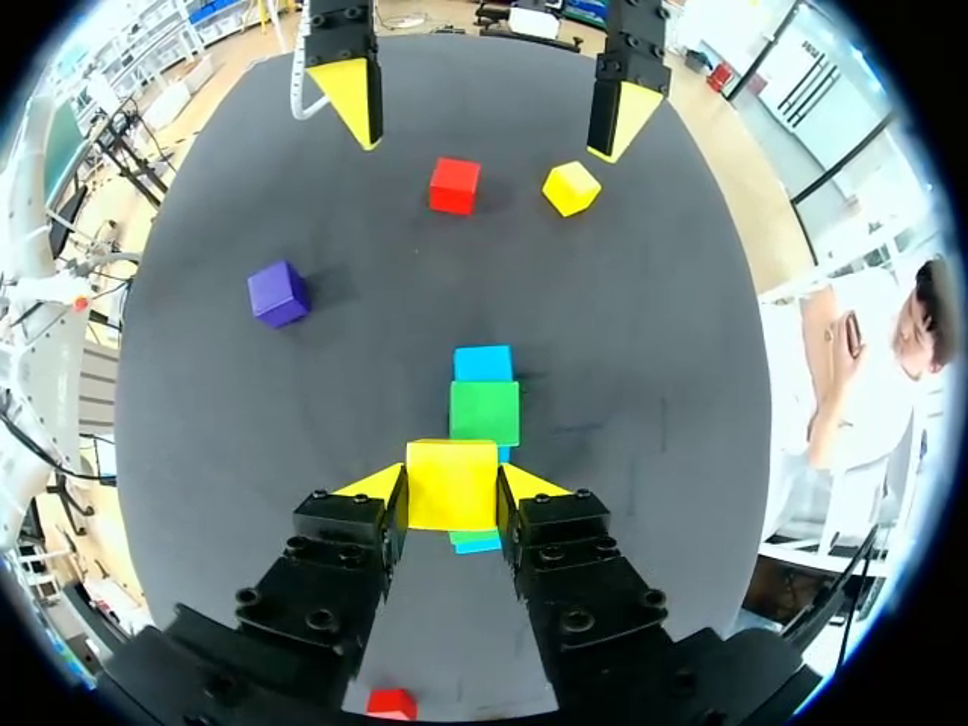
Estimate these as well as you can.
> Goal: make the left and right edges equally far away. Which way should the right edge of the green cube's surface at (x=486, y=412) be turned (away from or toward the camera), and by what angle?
Turn it toward the camera by 8°
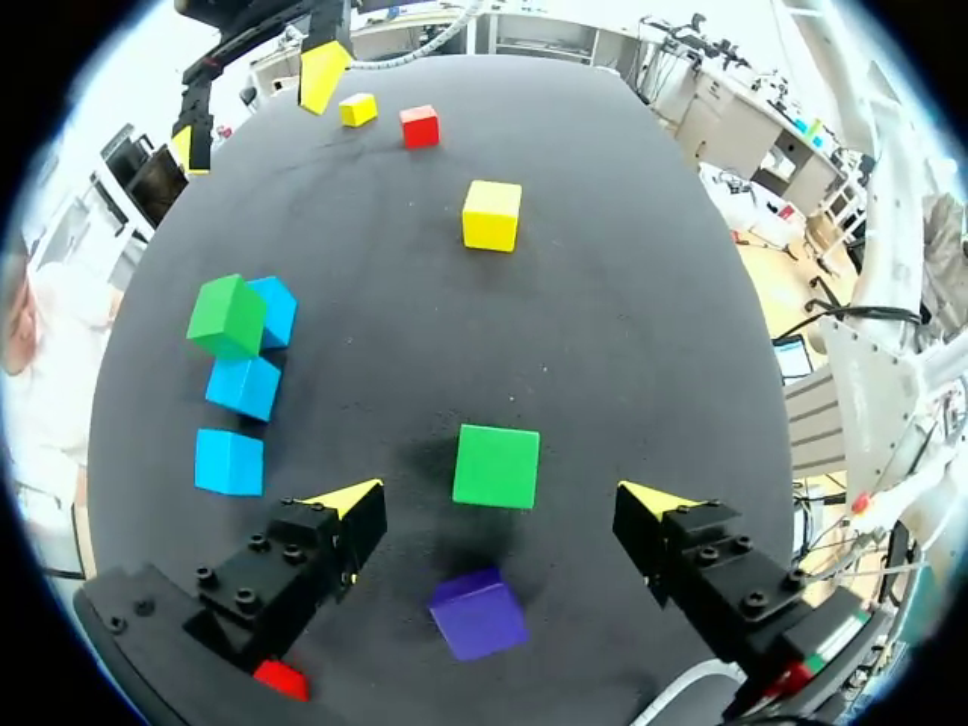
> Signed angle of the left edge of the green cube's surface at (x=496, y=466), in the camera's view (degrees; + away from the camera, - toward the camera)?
-3
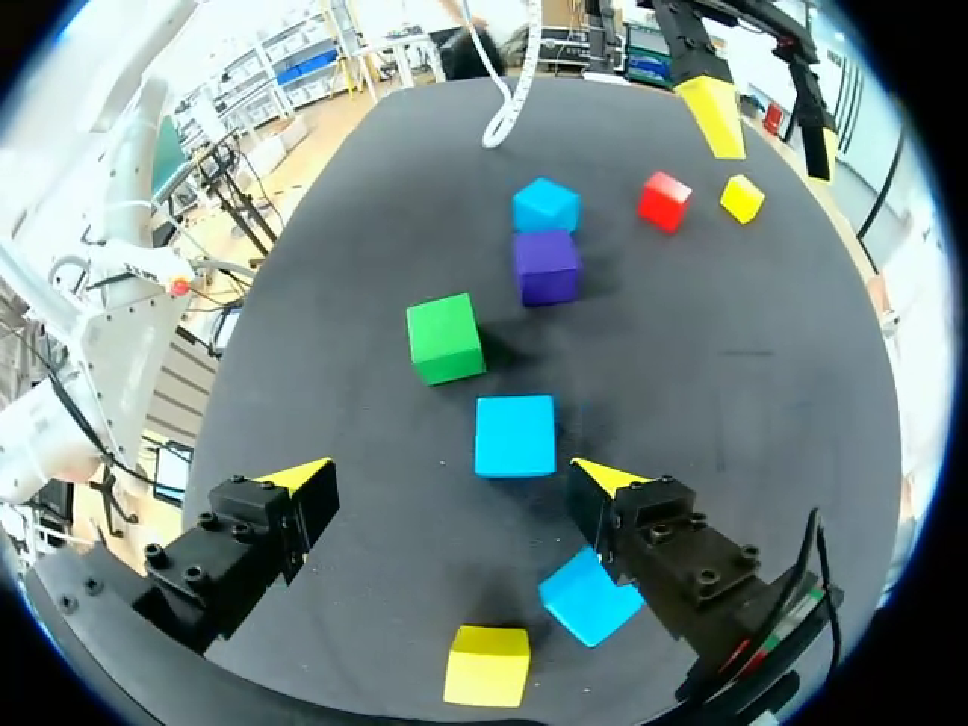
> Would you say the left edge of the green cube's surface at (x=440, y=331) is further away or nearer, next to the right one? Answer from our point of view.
Further away
